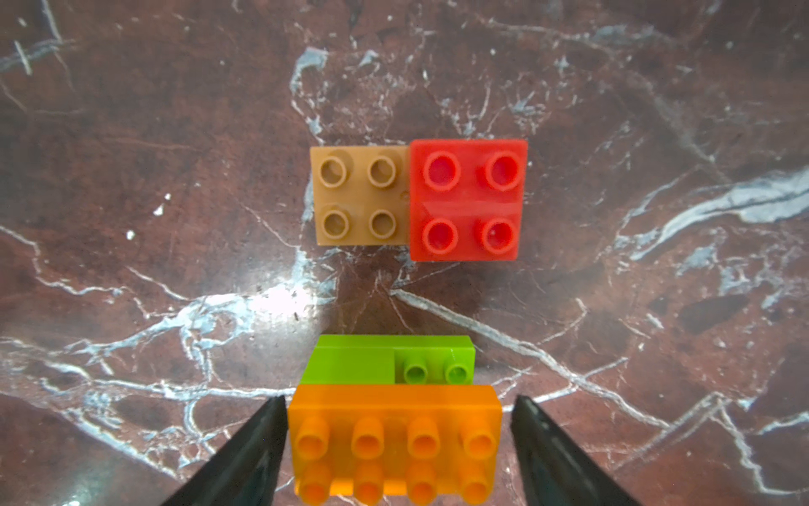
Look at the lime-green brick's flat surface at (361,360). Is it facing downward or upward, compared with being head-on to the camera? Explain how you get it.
Normal (right, down, forward): [0.00, -0.94, -0.34]
Result: Up

